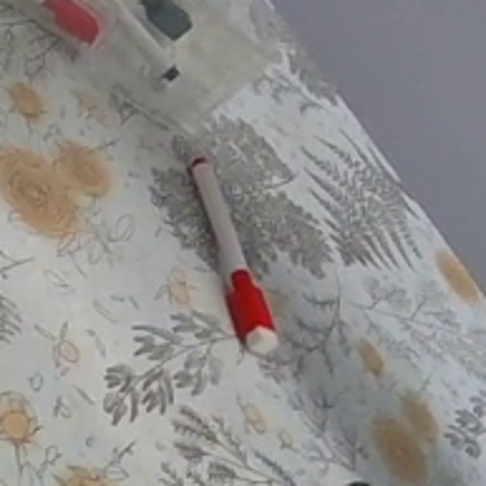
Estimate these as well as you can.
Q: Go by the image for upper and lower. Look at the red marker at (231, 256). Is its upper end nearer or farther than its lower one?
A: Farther
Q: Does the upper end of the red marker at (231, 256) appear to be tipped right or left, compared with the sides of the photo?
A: Left
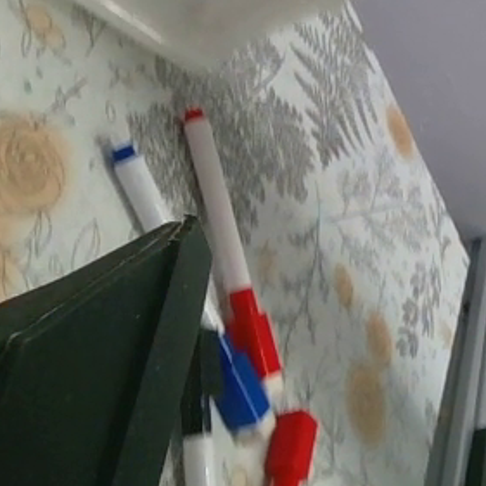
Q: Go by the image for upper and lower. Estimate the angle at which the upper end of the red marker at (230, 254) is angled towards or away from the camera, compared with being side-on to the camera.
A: Away by 8 degrees
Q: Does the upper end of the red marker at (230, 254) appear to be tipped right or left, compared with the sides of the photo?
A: Left
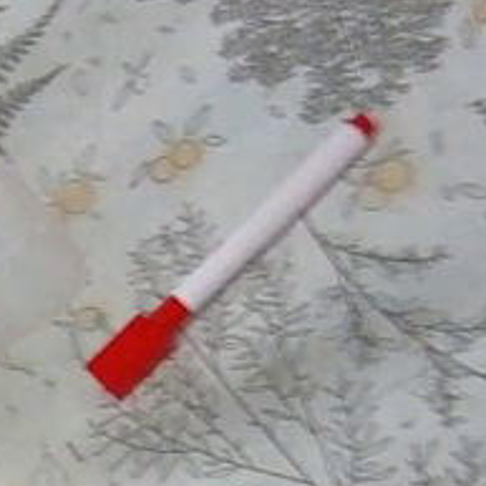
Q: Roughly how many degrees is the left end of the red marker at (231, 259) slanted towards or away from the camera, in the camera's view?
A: Towards by 8 degrees
